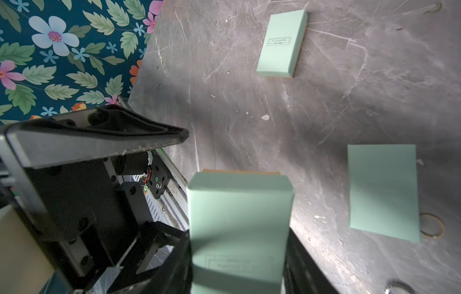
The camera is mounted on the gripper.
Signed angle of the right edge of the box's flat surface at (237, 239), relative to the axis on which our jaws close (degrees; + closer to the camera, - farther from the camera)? 1
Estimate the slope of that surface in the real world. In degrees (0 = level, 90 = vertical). 38°.
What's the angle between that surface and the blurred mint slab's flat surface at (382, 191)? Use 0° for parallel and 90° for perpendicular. 38°.
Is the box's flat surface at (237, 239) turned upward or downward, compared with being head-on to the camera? Downward.
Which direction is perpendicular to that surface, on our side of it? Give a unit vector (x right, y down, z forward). [-0.03, 0.24, -0.97]
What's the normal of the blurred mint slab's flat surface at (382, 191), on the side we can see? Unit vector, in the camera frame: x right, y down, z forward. [-0.58, -0.09, -0.81]
